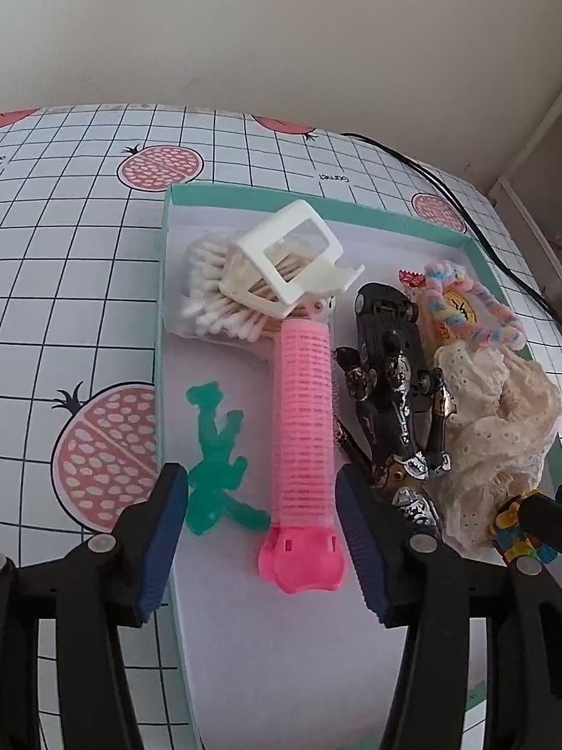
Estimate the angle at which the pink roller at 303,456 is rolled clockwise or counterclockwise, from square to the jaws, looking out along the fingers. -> Clockwise by 1 degree
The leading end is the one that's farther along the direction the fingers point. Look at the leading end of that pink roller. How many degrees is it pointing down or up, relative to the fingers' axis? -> Up by 54 degrees
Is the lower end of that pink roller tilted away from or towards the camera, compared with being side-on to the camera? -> Towards
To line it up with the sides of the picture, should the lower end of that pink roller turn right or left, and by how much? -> 0 degrees
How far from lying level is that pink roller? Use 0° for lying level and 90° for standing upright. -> 6 degrees
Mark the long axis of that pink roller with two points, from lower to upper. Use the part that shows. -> 302,593 and 300,318
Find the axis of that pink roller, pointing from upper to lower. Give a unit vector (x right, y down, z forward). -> [0.00, 0.93, -0.36]
